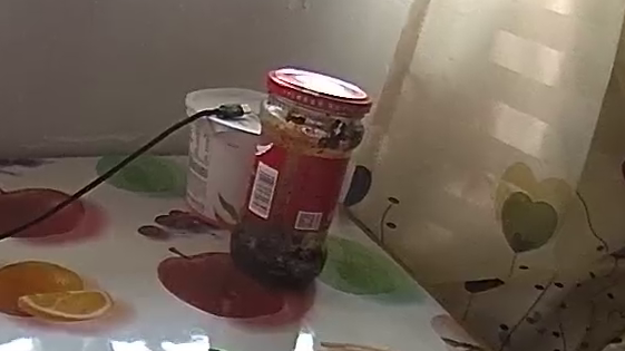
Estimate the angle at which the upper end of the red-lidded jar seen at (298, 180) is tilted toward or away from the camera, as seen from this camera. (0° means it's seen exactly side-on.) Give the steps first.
Ends: upper (327, 75); lower (269, 285)
Axis, lower to upper (right, down, forward): x=0.26, y=-0.91, z=-0.31
Result: toward by 19°
